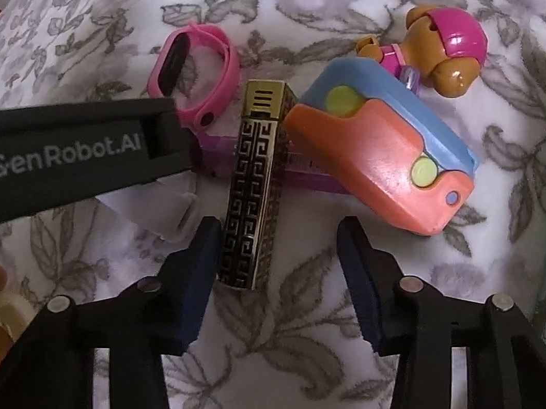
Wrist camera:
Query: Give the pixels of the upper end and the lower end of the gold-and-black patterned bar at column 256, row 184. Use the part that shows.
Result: column 270, row 79 and column 242, row 289
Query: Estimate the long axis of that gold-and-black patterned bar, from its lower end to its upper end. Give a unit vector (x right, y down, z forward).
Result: x=0.13, y=-0.99, z=-0.08
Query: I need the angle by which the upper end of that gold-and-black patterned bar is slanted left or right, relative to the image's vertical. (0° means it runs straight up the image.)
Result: 8 degrees right
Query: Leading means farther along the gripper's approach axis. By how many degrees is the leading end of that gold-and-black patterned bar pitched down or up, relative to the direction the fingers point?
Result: 68 degrees up
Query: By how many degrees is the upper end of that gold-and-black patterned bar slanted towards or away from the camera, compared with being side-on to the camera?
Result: 2 degrees towards
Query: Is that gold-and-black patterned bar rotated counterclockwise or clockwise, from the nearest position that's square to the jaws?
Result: clockwise
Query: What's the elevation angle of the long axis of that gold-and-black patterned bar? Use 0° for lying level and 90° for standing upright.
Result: 16 degrees
